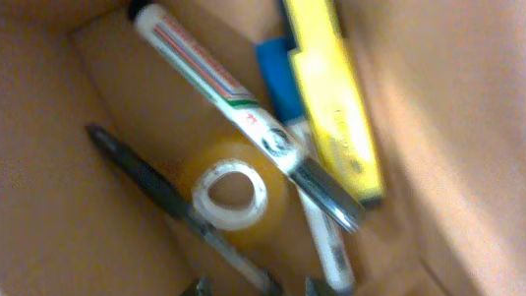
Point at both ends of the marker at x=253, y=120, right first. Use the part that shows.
x=360, y=225 and x=132, y=1
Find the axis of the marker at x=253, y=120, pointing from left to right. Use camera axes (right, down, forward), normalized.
[0.71, 0.70, -0.04]
